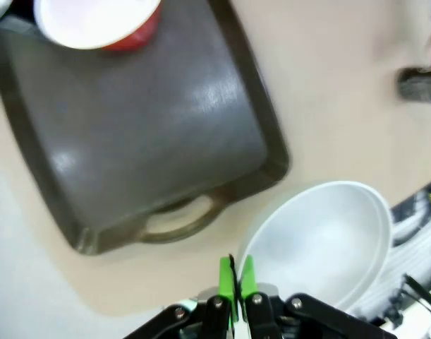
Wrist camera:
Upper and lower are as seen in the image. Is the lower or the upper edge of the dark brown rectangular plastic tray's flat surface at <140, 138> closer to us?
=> upper
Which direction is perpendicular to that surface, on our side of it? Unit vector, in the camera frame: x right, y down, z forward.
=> [0.10, 0.26, -0.96]
